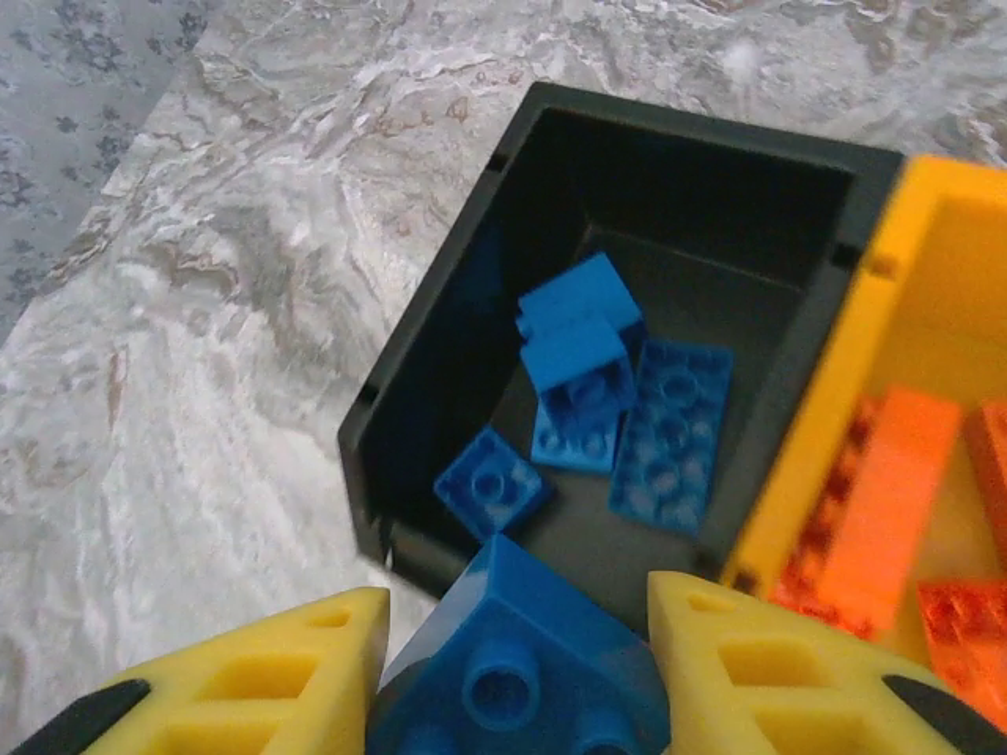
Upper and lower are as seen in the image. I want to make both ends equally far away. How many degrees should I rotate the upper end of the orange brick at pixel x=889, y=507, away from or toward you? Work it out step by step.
Ends: upper x=929, y=396; lower x=849, y=617
Axis, lower to upper (right, down, forward): [0.41, -0.90, 0.13]
Result: Turn it 10 deg toward me.
